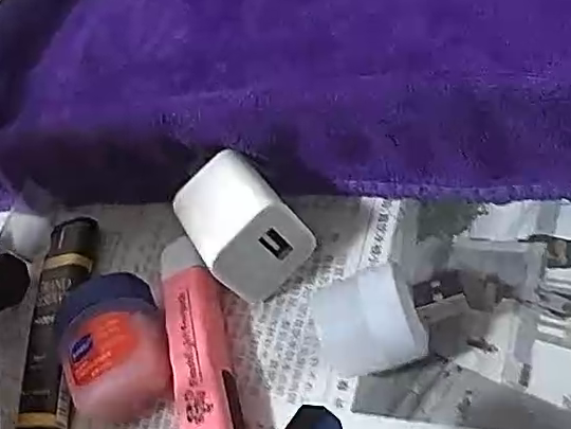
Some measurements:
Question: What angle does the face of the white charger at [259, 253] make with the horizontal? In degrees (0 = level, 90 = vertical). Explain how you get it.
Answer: Normal (right, down, forward): (0.43, 0.53, -0.73)
Up: (-0.47, -0.52, -0.71)
Result: 88 degrees

